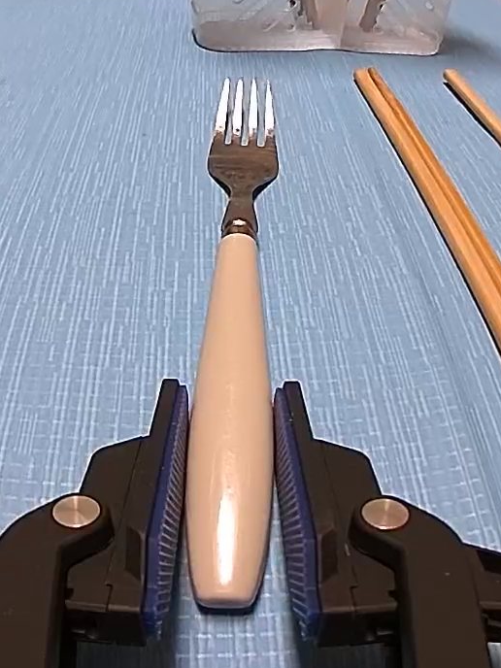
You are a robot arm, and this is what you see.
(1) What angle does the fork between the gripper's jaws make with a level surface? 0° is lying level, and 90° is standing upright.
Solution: 3 degrees
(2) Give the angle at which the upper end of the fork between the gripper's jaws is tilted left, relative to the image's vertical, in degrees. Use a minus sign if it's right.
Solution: -2
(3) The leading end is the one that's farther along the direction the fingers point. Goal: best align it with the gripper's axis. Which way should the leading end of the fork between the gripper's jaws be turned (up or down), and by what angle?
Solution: Turn it 23 degrees down
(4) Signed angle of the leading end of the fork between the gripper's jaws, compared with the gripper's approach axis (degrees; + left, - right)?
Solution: -2
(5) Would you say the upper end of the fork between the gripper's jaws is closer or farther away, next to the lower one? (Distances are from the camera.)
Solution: Farther away
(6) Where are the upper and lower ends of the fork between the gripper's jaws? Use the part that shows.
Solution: [244, 79] and [223, 608]
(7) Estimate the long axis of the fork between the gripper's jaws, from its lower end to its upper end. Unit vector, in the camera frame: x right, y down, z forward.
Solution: (0.01, -0.72, 0.70)
